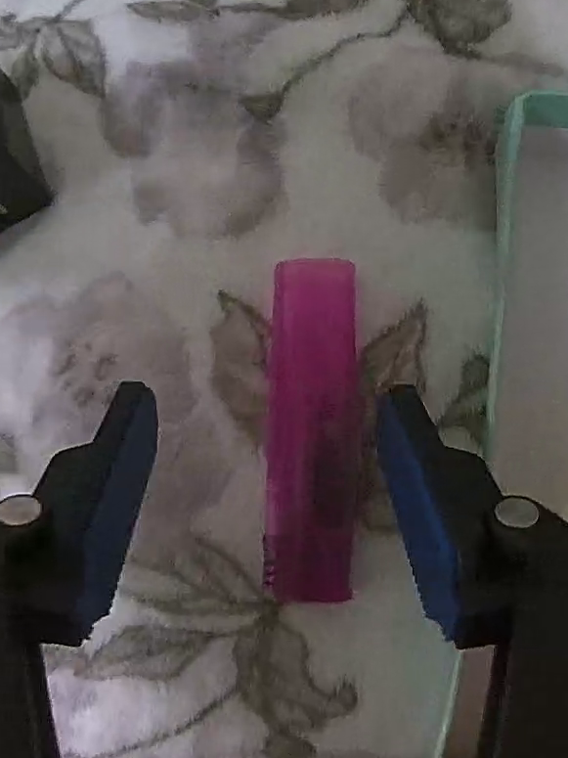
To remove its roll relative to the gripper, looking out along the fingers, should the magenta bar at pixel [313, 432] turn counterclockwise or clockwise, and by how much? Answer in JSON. {"turn": "CCW", "degrees": 2}
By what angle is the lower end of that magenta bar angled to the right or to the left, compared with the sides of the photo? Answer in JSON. {"direction": "left", "degrees": 1}
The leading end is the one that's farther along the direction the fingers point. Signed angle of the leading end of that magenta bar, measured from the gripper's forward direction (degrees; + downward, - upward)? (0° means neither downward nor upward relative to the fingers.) -57
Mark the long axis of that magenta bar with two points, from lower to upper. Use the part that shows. [307, 603] and [315, 258]
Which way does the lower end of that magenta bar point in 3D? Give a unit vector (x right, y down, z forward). (-0.02, 1.00, -0.09)
